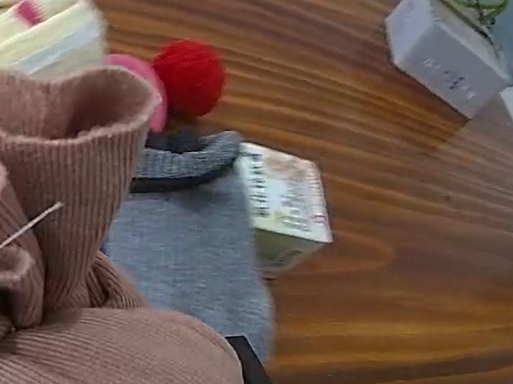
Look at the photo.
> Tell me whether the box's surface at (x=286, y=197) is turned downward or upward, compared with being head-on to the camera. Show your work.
Normal (right, down, forward): (0.52, -0.47, -0.71)
Result: Up
